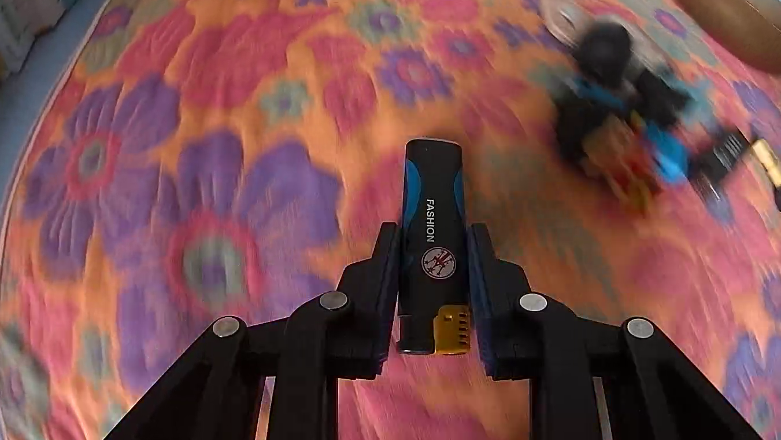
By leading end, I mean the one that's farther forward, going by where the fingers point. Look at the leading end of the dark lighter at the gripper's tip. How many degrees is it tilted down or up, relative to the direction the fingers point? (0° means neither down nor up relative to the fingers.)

31° up

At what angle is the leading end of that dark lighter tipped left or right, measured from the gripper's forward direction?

1° right

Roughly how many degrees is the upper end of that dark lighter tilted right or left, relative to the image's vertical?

0°

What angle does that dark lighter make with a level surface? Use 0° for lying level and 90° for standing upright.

7°

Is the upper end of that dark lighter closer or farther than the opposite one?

farther

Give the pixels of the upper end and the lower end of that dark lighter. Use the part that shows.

column 433, row 138 and column 432, row 354

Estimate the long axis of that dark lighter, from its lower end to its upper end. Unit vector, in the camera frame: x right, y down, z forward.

(0.07, -0.86, 0.51)

